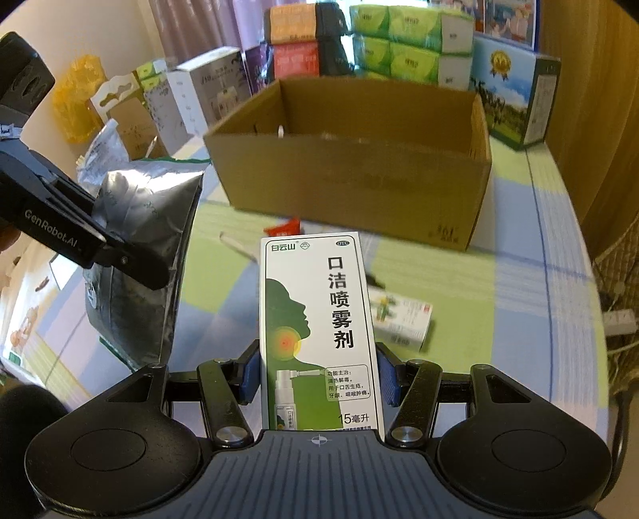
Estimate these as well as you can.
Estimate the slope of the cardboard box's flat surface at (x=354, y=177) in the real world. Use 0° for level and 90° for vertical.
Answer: 89°.
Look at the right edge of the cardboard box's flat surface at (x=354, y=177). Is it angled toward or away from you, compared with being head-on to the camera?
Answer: Toward me.
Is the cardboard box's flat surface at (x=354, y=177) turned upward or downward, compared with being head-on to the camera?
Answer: Downward.
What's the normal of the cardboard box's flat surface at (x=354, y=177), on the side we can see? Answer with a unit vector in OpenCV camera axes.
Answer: [-0.36, 0.76, -0.54]
